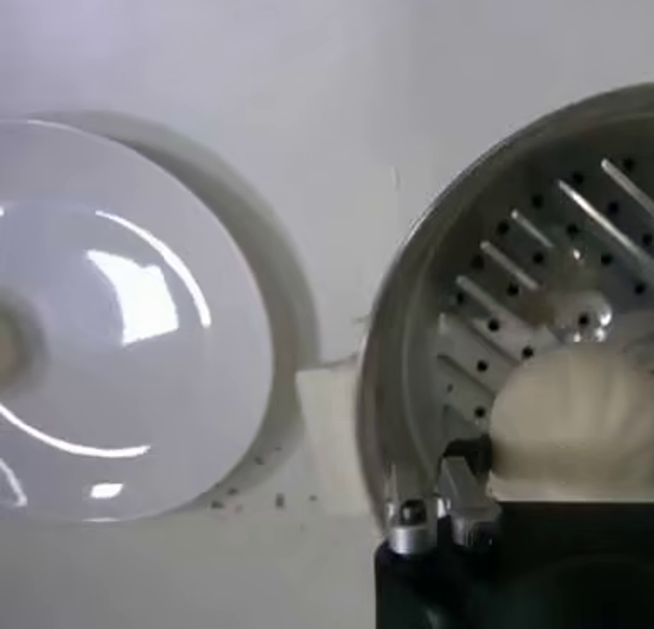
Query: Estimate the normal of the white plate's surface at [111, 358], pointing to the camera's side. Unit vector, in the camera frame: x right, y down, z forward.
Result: (-0.35, 0.23, -0.91)
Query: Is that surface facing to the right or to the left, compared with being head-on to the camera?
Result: left
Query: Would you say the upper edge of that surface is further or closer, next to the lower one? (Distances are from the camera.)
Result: closer
